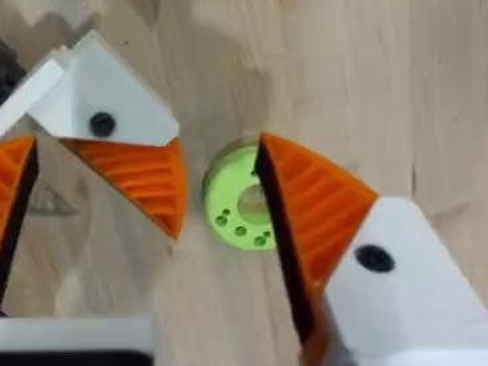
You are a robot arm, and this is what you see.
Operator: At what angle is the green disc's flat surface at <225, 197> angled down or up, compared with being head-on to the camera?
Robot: Down by 28 degrees
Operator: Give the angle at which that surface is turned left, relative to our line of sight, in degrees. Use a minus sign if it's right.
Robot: -10
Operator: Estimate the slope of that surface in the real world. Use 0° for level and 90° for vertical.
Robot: 1 degree
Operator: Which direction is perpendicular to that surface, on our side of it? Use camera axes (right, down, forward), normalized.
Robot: [0.19, 0.43, -0.88]
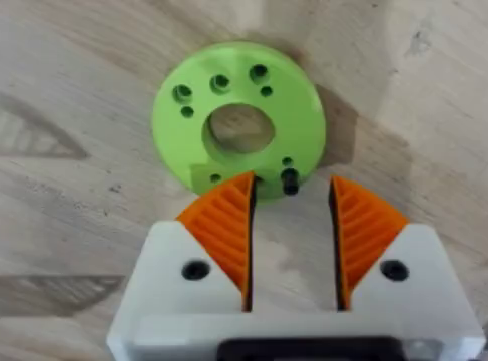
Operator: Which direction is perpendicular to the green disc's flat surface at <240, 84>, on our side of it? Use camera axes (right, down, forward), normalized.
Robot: [-0.07, 0.53, -0.85]
